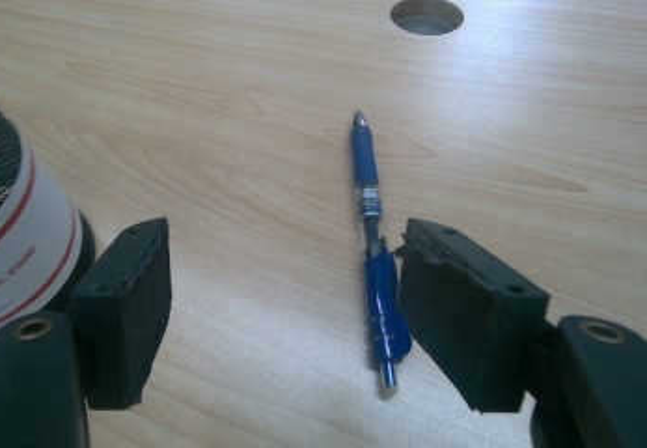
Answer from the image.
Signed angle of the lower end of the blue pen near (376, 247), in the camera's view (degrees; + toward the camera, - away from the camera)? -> 31
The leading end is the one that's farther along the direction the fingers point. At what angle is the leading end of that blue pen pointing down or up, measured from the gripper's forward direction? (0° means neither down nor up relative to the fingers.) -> Up by 41 degrees.
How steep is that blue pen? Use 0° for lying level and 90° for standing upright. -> 1 degree.
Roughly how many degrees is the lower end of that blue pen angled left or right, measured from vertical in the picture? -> Right by 8 degrees.
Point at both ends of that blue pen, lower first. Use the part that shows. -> (396, 391) and (356, 113)
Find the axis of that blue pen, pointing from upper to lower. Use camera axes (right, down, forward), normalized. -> (0.06, 0.85, -0.53)
